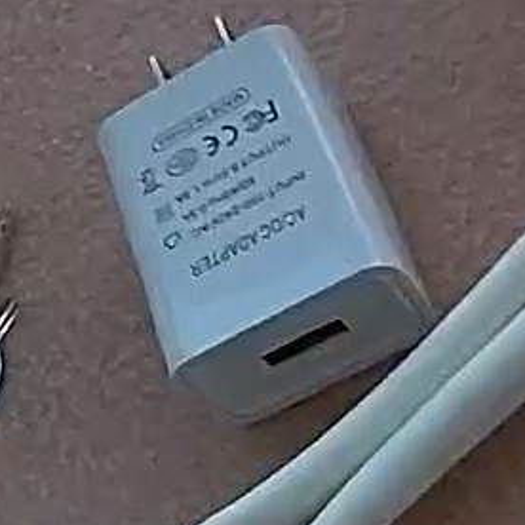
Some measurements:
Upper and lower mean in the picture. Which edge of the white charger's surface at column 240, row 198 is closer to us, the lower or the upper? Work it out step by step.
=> Normal (right, down, forward): [-0.43, -0.43, -0.80]
Result: lower
